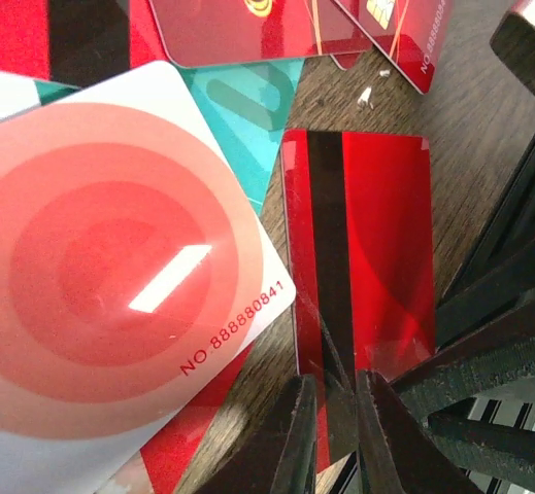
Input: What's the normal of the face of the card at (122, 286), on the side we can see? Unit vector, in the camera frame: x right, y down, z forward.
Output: (0.54, 0.08, -0.84)
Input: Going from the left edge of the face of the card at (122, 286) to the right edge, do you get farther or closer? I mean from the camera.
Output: farther
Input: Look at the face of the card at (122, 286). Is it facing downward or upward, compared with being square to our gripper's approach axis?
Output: upward
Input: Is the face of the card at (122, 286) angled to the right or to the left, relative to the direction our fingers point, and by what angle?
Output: to the right by 44 degrees
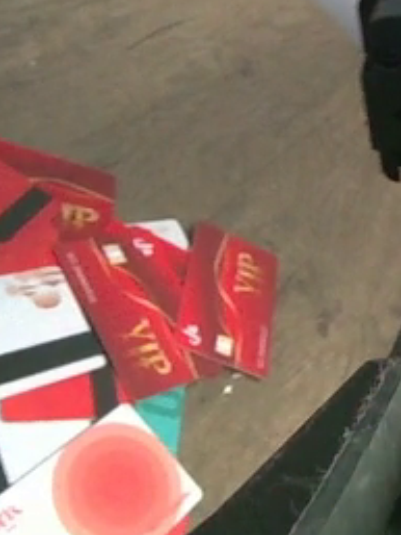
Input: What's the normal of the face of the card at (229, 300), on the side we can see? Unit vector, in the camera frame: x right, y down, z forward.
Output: (0.50, -0.54, -0.67)
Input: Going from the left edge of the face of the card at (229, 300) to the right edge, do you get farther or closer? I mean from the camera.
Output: farther
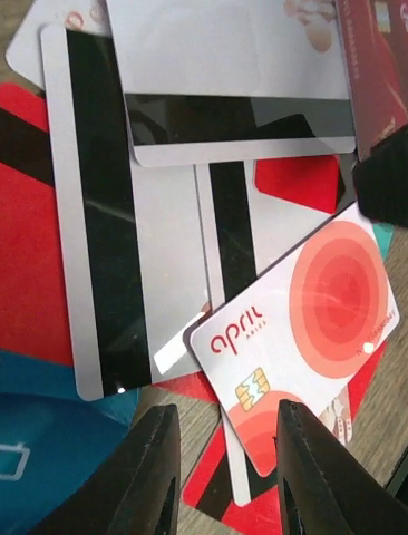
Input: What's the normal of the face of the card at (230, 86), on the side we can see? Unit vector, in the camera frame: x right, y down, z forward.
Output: (0.53, -0.01, -0.85)
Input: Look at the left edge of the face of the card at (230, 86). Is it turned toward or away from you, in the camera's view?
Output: toward me
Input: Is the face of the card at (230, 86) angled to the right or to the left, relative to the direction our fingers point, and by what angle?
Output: to the right by 38 degrees
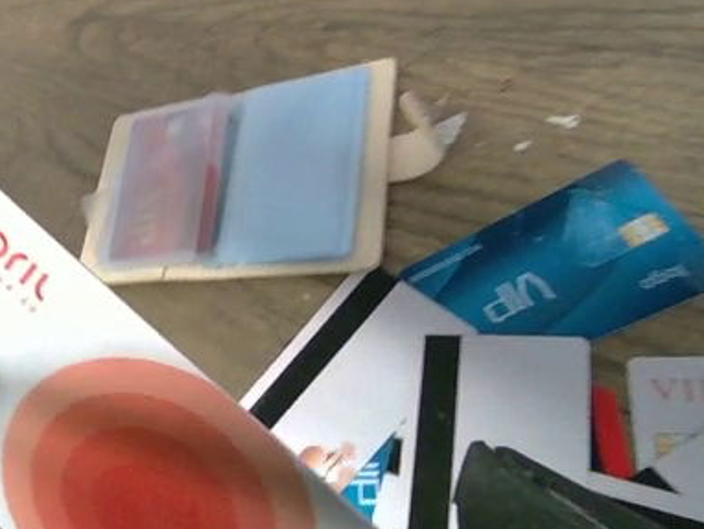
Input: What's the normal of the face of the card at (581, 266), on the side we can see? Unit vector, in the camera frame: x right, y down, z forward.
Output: (-0.35, -0.43, -0.84)
